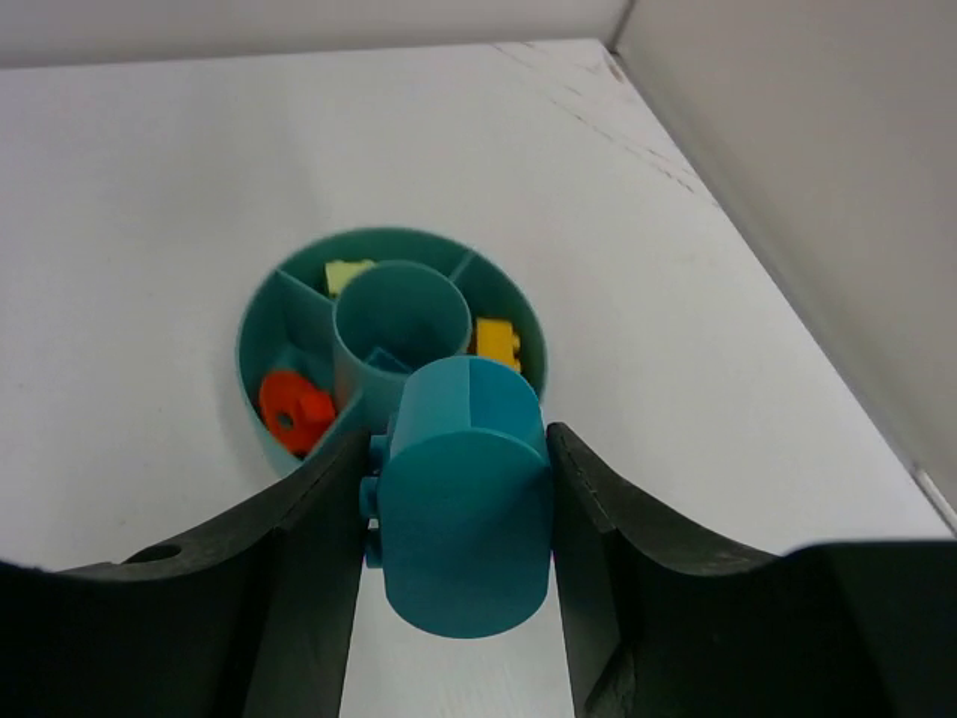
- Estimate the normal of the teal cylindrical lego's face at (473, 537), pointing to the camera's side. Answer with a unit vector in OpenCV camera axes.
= x=0.06, y=0.38, z=-0.92
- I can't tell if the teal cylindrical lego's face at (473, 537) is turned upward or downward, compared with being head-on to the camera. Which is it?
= Down
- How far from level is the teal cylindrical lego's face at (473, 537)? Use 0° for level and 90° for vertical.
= 52 degrees
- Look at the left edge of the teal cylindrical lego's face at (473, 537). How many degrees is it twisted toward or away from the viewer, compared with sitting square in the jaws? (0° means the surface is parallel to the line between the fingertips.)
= 4 degrees toward
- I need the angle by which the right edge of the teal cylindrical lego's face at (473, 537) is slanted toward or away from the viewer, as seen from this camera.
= 4 degrees away
